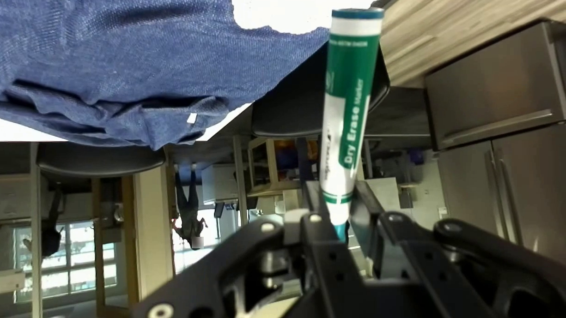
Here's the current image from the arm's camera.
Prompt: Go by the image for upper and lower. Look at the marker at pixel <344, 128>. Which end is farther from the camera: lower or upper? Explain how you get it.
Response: Ends: lower <332, 239>; upper <358, 7>
Axis, upper to lower (right, down, forward): x=0.00, y=0.86, z=0.52
Result: lower

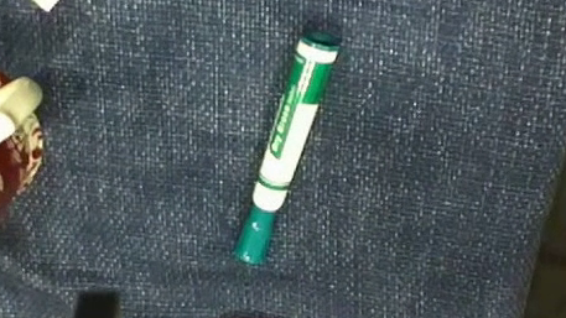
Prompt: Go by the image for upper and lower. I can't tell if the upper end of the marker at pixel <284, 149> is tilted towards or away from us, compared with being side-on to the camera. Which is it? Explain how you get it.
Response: Ends: upper <324, 34>; lower <245, 262>
Axis, lower to upper (right, down, forward): x=0.28, y=-0.83, z=-0.48
Result: towards

